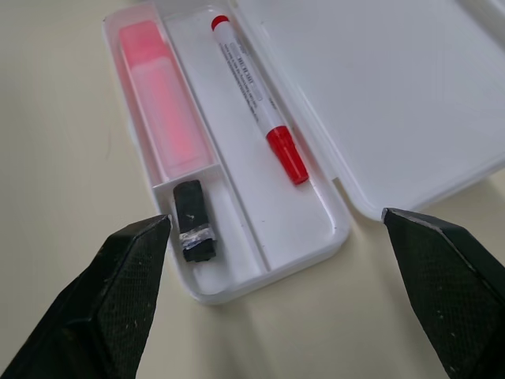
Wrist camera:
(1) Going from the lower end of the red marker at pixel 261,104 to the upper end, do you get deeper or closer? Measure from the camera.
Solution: Deeper.
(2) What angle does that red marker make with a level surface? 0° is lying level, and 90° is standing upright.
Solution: 0 degrees.
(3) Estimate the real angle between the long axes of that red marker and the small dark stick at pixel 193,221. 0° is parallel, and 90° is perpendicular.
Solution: 11 degrees.
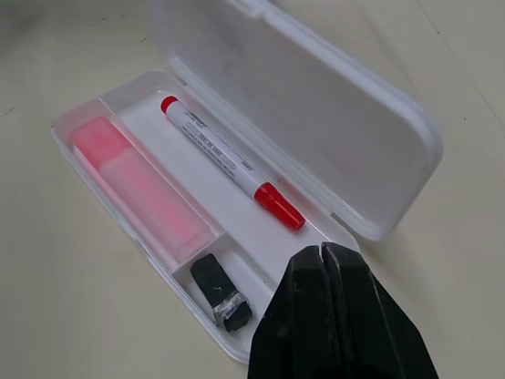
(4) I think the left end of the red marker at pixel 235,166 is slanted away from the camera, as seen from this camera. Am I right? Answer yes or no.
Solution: Yes.
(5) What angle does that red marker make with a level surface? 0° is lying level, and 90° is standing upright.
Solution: 1 degree.
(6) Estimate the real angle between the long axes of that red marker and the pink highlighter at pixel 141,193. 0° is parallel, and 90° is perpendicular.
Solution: 1 degree.
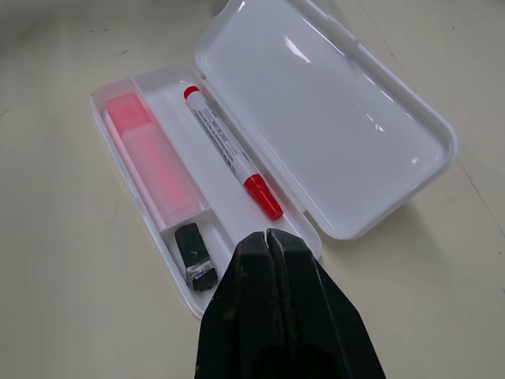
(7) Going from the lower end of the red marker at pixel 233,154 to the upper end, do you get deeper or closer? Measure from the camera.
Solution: Deeper.
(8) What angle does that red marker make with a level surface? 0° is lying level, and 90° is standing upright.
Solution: 1 degree.
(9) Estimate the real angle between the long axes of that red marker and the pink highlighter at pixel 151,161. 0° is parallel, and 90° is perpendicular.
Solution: 5 degrees.
